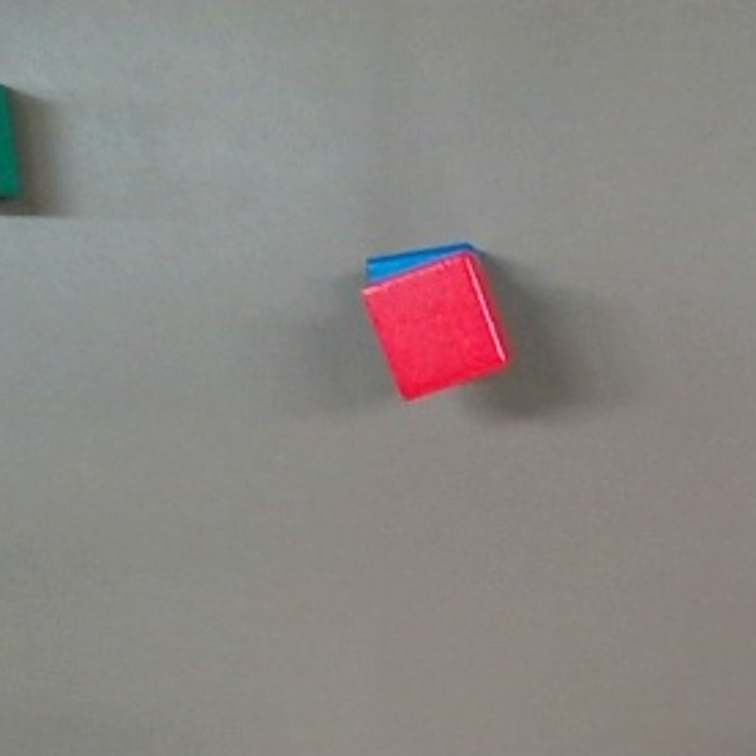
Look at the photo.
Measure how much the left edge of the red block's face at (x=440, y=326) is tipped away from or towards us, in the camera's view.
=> Away by 6 degrees
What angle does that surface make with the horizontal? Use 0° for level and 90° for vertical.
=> 6 degrees
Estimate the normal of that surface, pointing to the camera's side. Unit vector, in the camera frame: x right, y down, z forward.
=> x=-0.16, y=0.17, z=-0.97
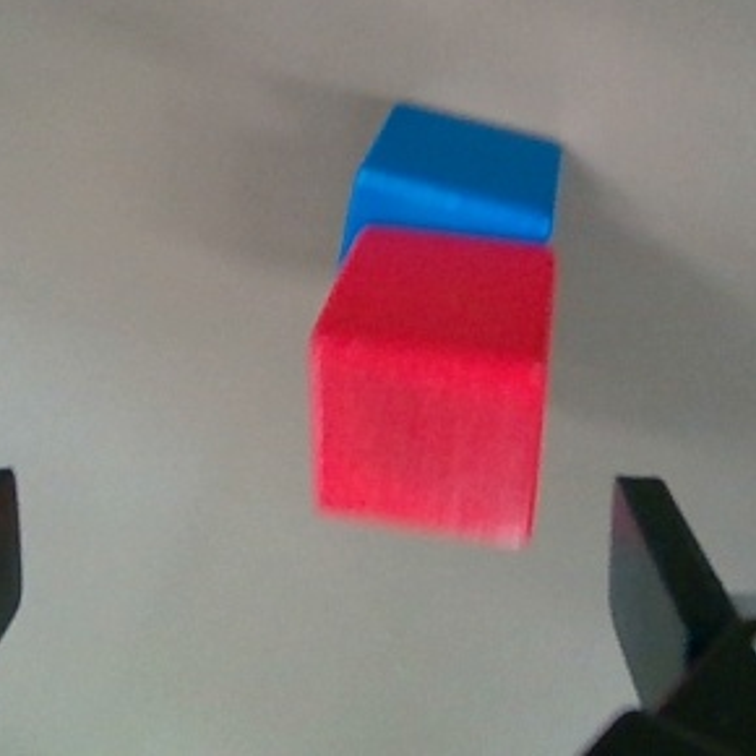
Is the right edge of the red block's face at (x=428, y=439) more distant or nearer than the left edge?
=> Nearer
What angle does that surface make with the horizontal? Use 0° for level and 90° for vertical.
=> 4 degrees
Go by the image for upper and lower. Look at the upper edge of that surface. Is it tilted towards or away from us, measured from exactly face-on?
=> Towards
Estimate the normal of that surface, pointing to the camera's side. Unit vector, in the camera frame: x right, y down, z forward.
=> x=-0.18, y=0.54, z=-0.82
